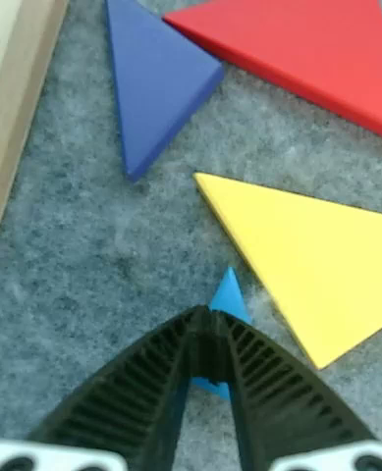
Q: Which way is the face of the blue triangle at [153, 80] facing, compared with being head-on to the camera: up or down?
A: up
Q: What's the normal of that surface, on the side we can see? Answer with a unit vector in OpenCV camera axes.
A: (-0.07, -0.14, -0.99)
